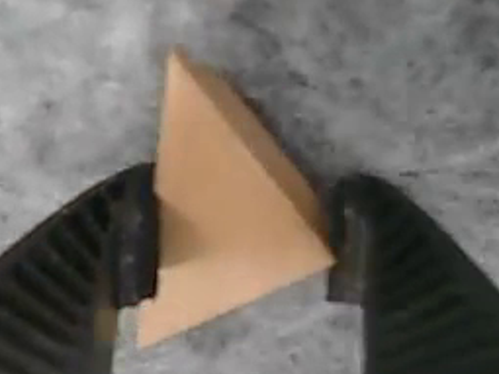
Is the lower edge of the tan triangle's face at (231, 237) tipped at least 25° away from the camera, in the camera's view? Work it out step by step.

Normal (right, down, forward): [-0.15, 0.58, -0.80]
Result: yes

